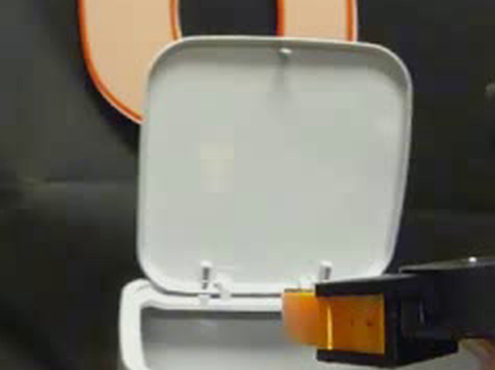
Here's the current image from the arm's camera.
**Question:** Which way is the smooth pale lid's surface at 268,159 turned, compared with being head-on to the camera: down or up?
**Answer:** Down.

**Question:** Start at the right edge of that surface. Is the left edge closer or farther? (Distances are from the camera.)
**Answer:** Closer.

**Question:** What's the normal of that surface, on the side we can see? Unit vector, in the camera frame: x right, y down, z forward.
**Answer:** x=0.16, y=0.22, z=-0.96

